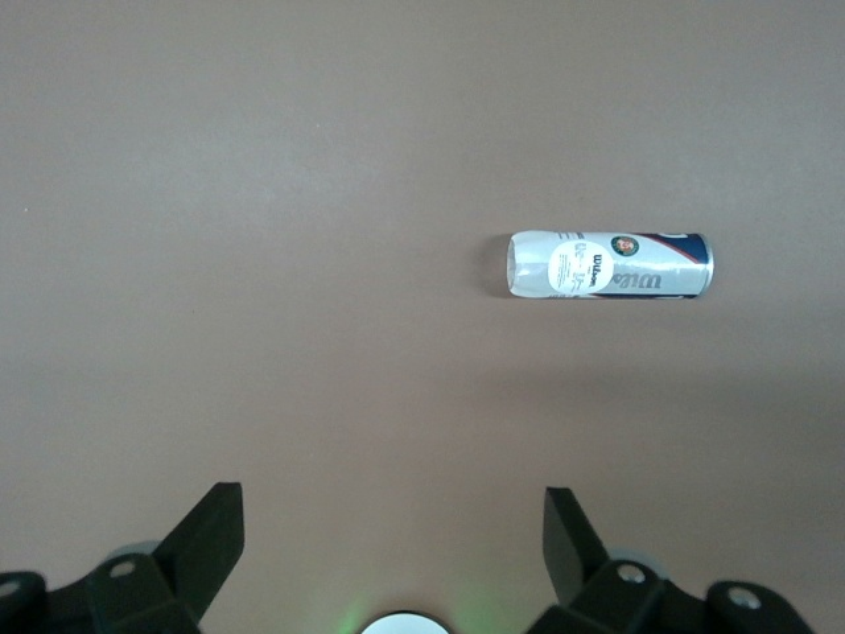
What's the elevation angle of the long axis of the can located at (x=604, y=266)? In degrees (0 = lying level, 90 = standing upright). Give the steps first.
Ends: left (x=507, y=267); right (x=713, y=265)
Axis, right to left (right, down, forward): x=-1.00, y=0.01, z=0.00
Up: x=-0.01, y=0.16, z=-0.99
Result: 1 deg
